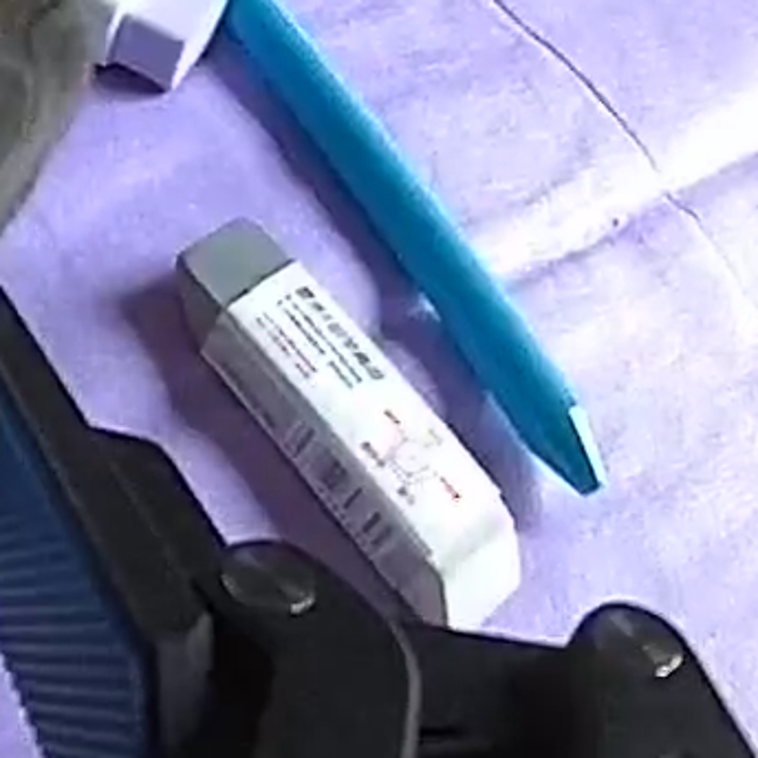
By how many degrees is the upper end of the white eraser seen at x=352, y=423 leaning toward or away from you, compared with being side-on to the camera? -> 8 degrees away
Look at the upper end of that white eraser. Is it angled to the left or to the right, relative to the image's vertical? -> left
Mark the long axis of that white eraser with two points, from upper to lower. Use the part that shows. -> x=199, y=239 and x=496, y=610
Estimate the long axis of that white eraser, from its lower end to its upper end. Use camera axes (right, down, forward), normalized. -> x=-0.66, y=-0.74, z=0.14
